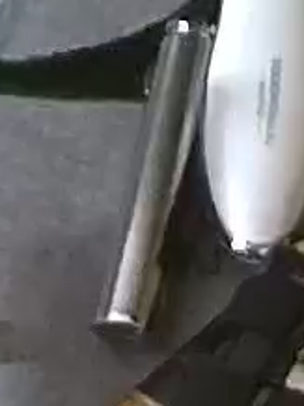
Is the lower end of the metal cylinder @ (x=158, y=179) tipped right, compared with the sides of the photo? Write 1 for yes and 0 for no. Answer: 0
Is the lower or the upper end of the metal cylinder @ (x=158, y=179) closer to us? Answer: Lower.
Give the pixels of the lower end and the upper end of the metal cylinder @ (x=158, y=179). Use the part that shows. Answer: (x=125, y=336) and (x=193, y=21)
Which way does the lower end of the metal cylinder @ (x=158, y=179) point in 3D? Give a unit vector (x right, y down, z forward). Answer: (-0.19, 0.84, -0.50)
